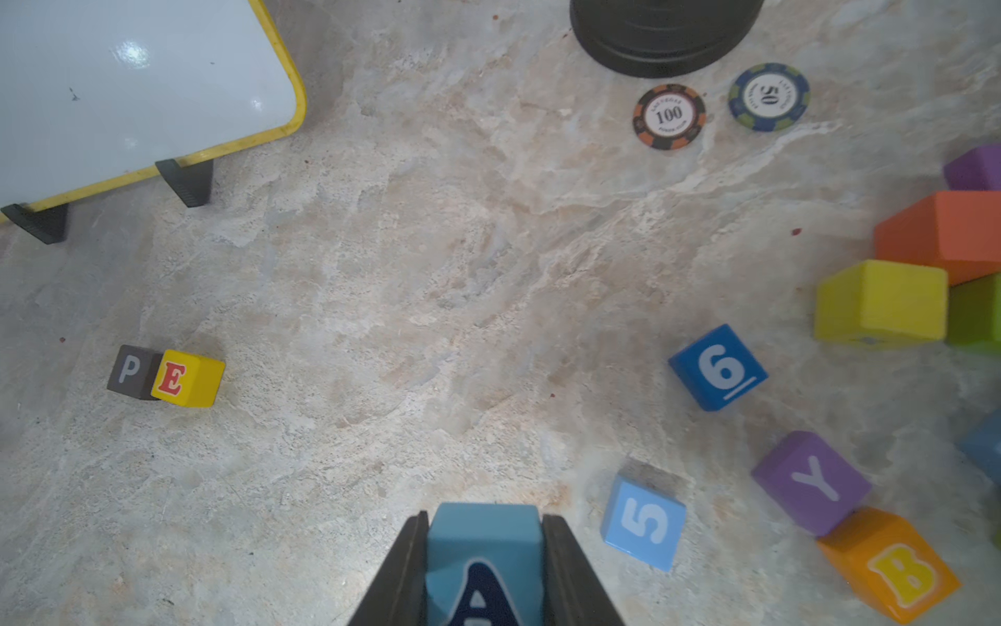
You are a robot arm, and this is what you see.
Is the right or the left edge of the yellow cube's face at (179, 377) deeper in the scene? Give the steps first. Normal (right, down, forward): (-0.13, -0.24, -0.96)
Result: left
